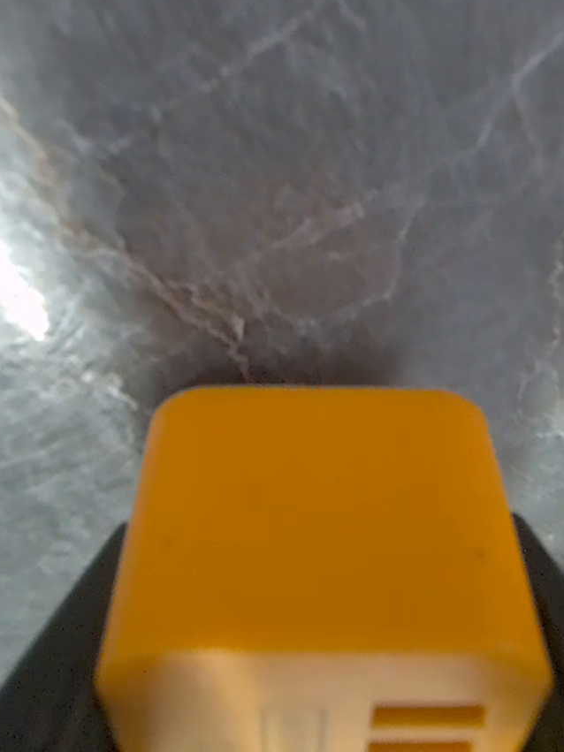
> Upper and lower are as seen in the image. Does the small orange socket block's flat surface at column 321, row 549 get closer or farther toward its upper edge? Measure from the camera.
Farther
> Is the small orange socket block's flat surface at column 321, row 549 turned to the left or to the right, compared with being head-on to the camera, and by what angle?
Right by 5 deg
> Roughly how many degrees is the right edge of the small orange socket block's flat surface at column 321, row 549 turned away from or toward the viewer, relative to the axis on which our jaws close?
Away by 3 deg
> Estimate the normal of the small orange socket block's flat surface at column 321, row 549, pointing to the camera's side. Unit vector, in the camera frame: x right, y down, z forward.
x=0.03, y=-0.57, z=-0.82
